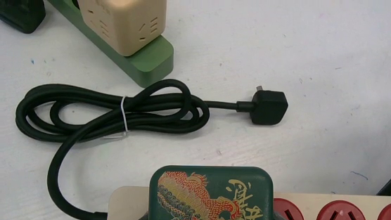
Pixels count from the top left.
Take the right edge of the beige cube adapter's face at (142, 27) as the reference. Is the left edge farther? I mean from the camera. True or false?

False.

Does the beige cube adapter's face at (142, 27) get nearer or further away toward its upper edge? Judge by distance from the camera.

Nearer.

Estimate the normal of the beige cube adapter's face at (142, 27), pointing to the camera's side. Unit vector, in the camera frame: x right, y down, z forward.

x=0.70, y=0.67, z=-0.25

